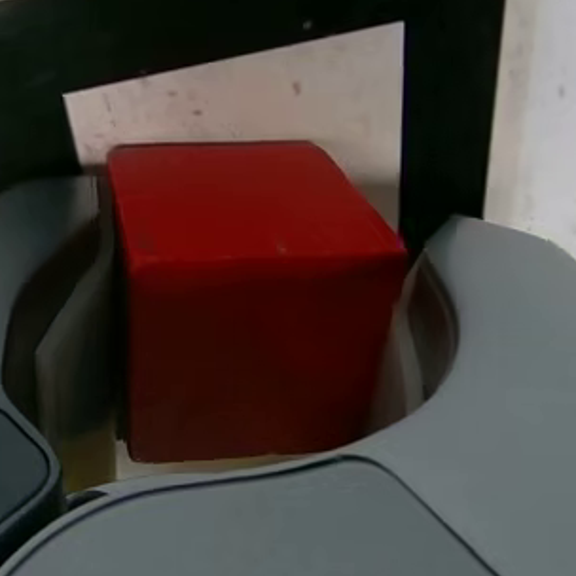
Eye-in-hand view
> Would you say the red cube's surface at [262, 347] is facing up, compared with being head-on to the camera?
no
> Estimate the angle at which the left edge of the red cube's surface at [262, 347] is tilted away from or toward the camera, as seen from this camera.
toward by 17°
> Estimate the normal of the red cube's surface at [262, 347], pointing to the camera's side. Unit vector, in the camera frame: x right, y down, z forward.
[0.27, 0.49, -0.83]
